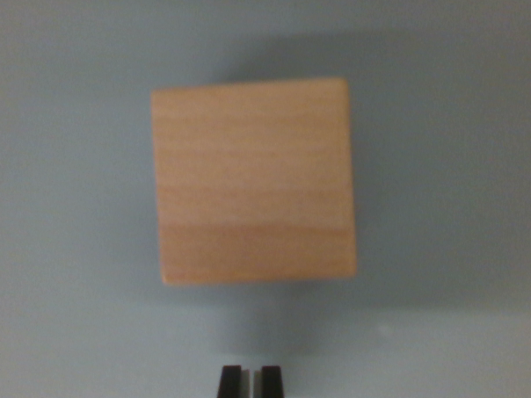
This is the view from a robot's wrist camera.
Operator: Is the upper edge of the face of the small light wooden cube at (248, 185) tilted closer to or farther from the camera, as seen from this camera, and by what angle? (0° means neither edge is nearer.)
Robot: 0°
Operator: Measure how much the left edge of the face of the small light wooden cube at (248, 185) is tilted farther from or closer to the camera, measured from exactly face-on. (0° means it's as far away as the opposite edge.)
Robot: Farther from the camera by 2°
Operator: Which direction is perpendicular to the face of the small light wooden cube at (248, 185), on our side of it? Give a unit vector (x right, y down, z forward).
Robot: x=0.00, y=0.03, z=-1.00
